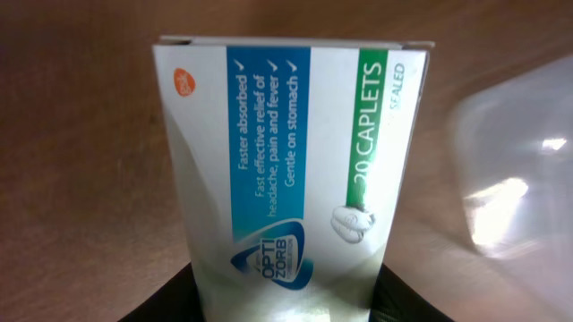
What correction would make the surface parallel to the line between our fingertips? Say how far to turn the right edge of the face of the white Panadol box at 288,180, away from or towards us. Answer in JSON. {"turn": "towards", "degrees": 1}
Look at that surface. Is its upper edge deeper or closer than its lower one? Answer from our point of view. closer
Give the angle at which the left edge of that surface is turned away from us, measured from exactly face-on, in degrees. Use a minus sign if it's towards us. -1
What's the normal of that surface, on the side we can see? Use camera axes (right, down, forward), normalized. x=0.01, y=0.31, z=-0.95
